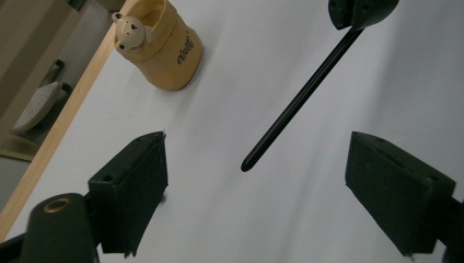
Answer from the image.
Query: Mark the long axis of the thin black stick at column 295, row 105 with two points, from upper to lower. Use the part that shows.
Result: column 358, row 27 and column 242, row 170
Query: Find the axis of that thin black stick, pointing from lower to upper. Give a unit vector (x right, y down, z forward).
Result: x=0.63, y=-0.78, z=0.03
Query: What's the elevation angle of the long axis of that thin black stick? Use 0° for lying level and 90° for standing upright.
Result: 1 degree
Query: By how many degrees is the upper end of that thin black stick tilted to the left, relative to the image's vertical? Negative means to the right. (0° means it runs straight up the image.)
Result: -39
